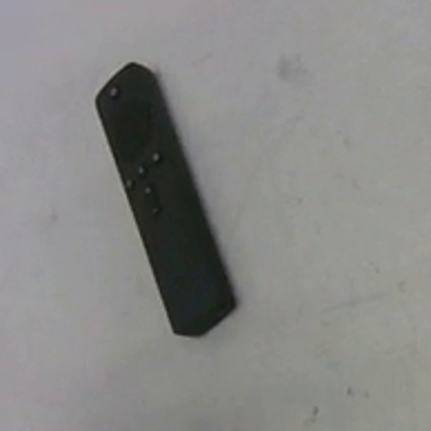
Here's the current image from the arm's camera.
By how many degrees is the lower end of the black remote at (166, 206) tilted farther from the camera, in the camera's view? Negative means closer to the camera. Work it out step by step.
Ends: lower (210, 334); upper (117, 63)
Axis, upper to lower (right, down, forward): x=0.22, y=0.81, z=-0.54
Result: -34
